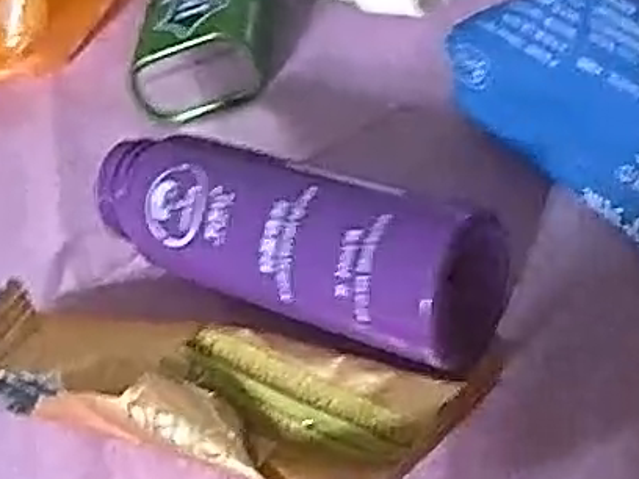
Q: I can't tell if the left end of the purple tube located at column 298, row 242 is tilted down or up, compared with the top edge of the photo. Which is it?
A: Up.
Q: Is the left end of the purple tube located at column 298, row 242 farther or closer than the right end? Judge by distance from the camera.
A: Farther.
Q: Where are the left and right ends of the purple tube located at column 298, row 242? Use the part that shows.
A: column 100, row 168 and column 502, row 311
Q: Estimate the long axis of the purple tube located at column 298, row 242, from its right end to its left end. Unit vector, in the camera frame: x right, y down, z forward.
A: x=-0.73, y=-0.23, z=0.64
